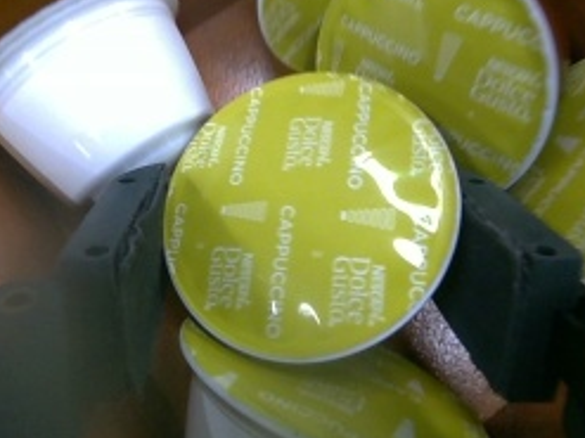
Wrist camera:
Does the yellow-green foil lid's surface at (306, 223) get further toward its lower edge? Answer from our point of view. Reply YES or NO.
NO

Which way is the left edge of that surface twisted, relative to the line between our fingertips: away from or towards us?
Away.

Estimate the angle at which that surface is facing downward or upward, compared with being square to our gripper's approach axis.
Up by 43 deg.

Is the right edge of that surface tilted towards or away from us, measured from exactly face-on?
Towards.

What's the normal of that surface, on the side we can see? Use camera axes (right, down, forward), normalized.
x=-0.19, y=-0.33, z=-0.93

